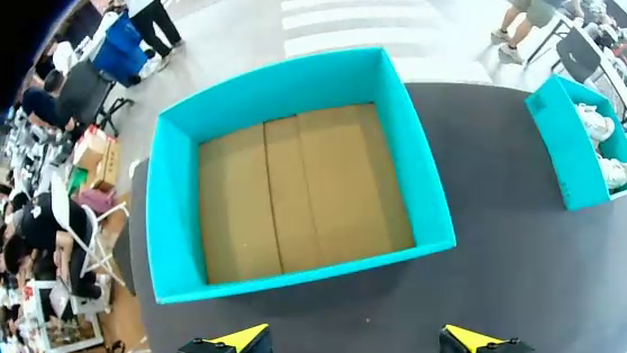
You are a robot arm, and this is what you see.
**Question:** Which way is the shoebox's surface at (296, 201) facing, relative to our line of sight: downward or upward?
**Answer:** Upward.

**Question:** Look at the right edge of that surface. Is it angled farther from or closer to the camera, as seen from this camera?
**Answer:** Closer to the camera.

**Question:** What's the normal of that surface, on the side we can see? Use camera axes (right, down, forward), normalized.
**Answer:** (-0.14, -0.34, -0.93)

